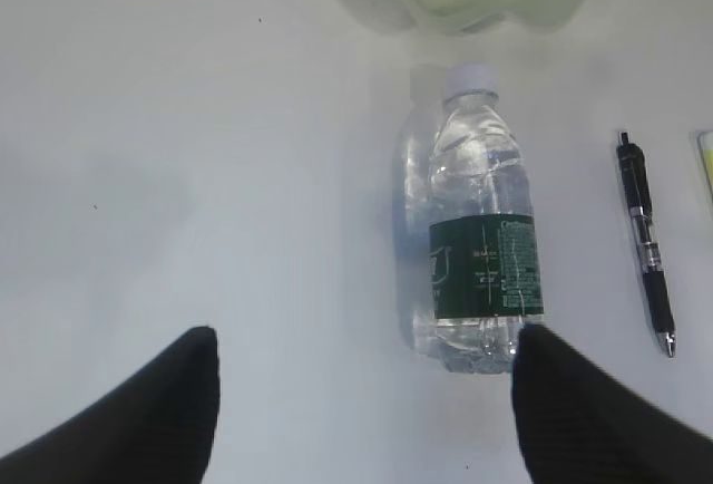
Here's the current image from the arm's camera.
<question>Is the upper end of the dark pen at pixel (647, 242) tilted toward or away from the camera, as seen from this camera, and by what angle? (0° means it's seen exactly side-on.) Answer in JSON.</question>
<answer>{"direction": "away", "degrees": 4}</answer>
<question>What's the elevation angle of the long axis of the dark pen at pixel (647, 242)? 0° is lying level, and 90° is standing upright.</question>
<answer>0°</answer>
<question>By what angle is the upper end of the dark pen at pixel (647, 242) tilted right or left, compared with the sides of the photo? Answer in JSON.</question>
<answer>{"direction": "left", "degrees": 11}</answer>
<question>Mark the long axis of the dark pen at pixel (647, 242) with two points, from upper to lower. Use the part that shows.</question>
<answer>(625, 132) and (669, 357)</answer>
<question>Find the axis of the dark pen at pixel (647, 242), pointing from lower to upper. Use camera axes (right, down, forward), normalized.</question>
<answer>x=-0.10, y=-0.99, z=0.14</answer>
